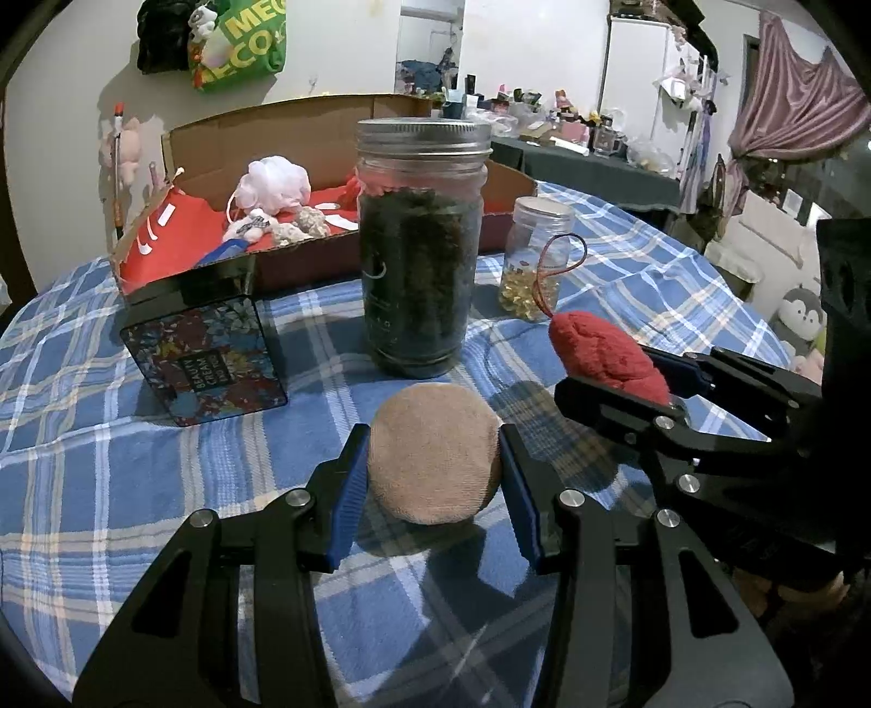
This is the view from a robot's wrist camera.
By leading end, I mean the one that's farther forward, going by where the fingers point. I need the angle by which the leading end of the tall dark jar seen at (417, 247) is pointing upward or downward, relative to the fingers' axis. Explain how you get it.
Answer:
Ends: lower (413, 377); upper (423, 118)
Axis, upper to lower (right, down, forward): (-0.06, 0.74, 0.67)
Fingers: (-0.02, -0.28, 0.96)
Result: down by 64°
